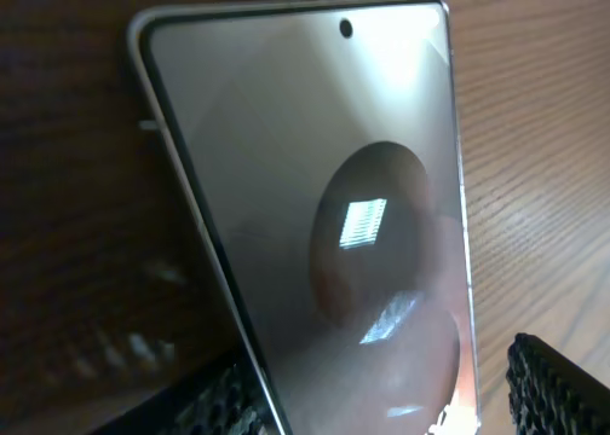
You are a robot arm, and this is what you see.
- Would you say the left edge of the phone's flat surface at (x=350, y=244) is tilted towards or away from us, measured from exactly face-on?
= Towards us.
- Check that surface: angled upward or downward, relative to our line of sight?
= Downward.
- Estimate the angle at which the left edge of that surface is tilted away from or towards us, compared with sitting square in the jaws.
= Towards us by 44°.
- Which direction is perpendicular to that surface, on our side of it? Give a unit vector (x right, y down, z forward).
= (0.53, 0.13, -0.84)
